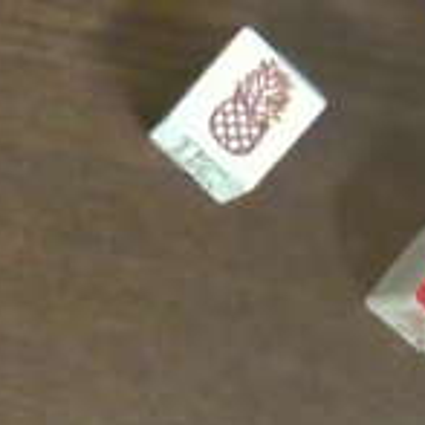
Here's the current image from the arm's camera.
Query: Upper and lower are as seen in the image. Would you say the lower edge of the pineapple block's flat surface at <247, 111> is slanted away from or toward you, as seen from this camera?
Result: Toward me
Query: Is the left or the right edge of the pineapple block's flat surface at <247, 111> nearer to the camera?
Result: The left edge
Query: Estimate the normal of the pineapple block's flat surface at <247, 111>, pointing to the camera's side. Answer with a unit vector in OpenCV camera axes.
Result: (0.27, -0.12, -0.95)
